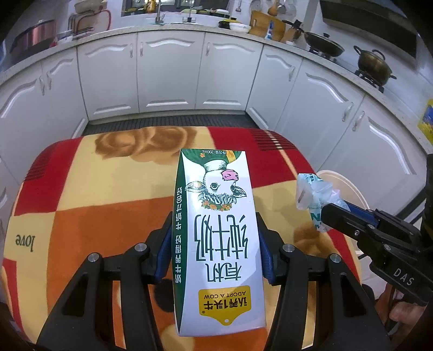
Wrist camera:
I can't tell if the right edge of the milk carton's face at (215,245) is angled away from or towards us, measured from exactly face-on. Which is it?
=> Away
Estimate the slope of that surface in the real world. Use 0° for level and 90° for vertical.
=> 9 deg
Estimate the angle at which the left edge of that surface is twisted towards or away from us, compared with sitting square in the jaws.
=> Towards by 7 deg
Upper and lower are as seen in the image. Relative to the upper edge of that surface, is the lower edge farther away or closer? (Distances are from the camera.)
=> Closer
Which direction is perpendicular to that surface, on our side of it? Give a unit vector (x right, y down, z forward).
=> (0.15, -0.53, -0.84)
